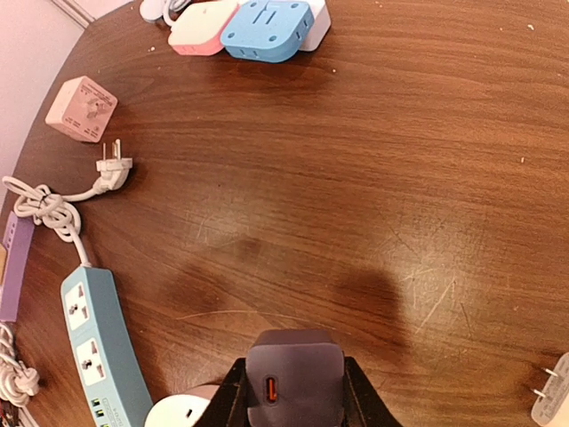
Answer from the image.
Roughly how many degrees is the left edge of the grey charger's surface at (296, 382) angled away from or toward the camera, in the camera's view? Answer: 0 deg
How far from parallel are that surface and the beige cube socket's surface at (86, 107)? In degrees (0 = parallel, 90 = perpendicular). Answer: 71 deg
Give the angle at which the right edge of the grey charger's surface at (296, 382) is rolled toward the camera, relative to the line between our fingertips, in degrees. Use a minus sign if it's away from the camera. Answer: 1
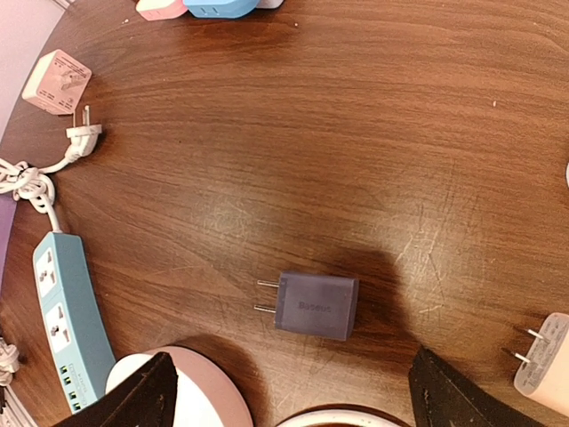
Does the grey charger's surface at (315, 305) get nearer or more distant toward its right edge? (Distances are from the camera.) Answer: Nearer
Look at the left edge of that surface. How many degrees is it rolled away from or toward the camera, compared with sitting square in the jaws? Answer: Away by 17 deg
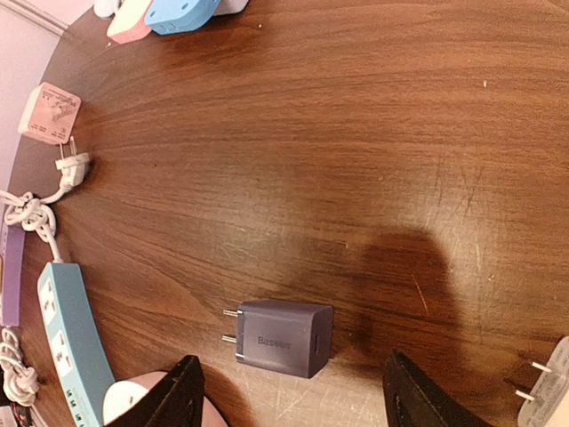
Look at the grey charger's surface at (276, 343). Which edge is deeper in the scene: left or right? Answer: Left
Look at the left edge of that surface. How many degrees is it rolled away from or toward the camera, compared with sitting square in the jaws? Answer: Away by 23 deg
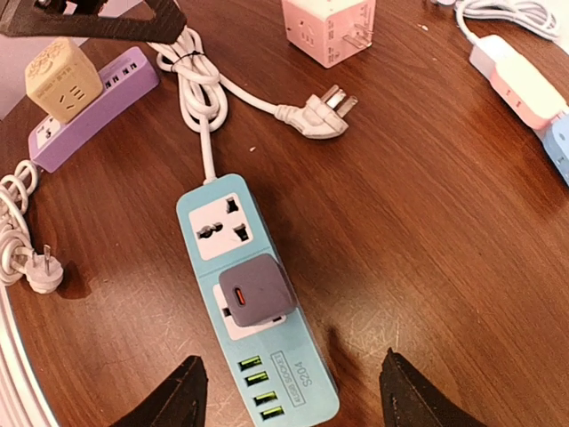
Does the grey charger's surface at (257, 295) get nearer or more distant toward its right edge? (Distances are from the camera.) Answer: Nearer
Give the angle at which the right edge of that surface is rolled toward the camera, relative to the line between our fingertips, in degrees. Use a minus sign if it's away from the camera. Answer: 5
